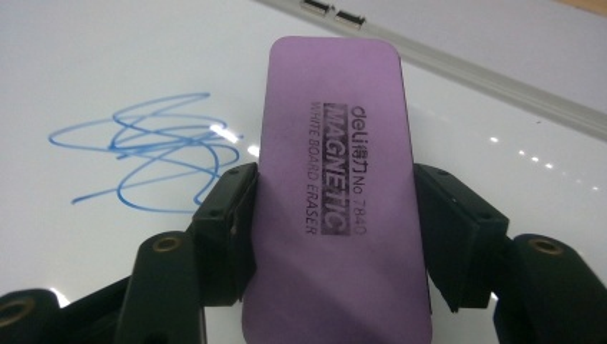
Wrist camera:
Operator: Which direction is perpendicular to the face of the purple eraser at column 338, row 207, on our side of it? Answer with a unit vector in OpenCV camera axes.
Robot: (-0.04, -0.34, -0.94)
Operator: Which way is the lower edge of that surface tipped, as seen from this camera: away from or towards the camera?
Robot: Towards the camera
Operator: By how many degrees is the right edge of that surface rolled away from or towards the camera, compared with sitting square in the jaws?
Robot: 3° towards the camera
